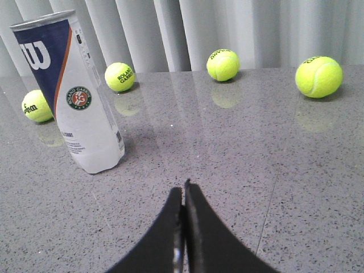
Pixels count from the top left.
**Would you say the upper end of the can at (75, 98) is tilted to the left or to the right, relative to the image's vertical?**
Left.

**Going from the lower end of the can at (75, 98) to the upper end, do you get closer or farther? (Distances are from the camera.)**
Closer.

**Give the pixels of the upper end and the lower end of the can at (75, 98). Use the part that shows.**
(41, 16) and (104, 170)

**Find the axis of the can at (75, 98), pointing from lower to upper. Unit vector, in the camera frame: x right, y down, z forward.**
(-0.16, -0.82, -0.55)

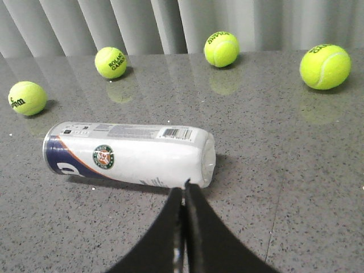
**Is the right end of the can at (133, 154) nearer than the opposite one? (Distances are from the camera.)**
Yes.

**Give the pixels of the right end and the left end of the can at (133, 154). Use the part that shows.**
(215, 159) and (42, 149)

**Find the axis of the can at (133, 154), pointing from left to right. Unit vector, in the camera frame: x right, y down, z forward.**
(0.94, 0.03, -0.33)

